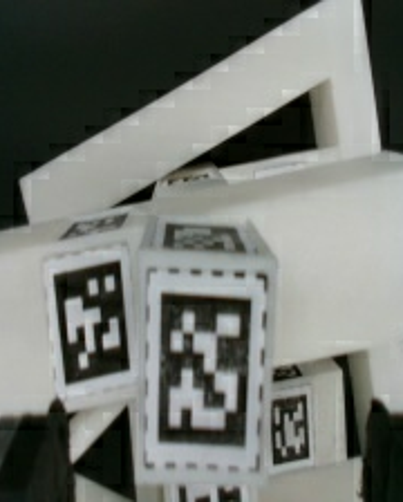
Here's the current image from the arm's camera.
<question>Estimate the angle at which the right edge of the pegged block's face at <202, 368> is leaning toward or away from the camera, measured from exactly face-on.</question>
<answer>0°</answer>
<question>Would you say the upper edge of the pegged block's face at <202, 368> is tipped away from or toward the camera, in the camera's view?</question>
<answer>toward</answer>
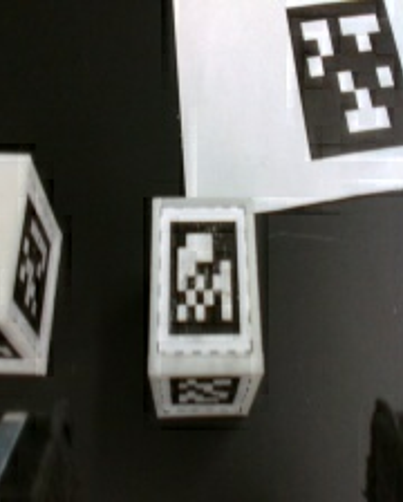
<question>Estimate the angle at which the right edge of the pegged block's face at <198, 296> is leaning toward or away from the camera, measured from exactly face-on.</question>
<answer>away by 2°</answer>
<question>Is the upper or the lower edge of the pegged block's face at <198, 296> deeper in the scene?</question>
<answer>upper</answer>
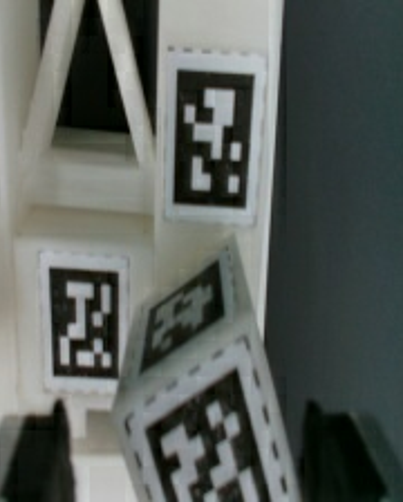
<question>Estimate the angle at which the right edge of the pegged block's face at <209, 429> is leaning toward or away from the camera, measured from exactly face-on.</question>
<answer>away by 6°</answer>
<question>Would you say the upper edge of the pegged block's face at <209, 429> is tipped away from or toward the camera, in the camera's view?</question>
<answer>toward</answer>
